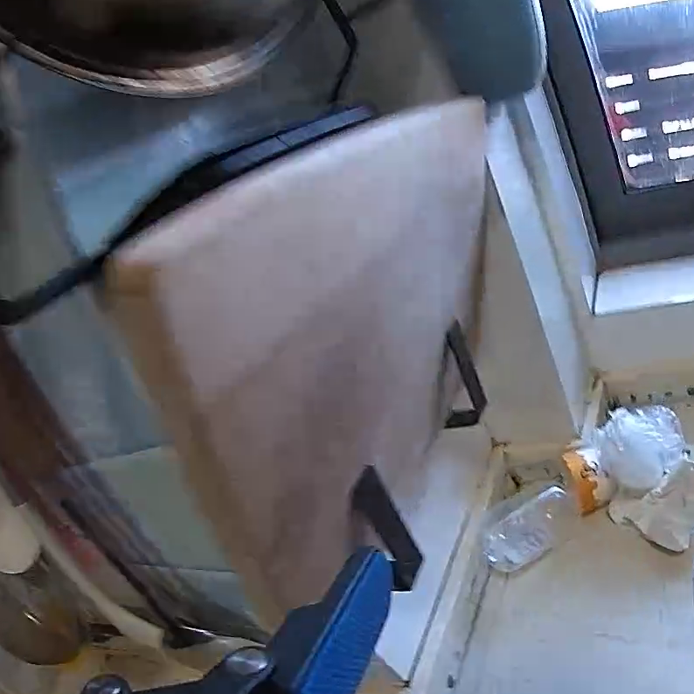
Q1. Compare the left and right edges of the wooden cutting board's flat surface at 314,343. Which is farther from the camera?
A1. Right

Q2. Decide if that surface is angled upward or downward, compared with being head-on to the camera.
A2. Down

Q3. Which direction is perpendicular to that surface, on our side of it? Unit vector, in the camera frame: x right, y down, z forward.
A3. x=0.88, y=0.10, z=-0.47

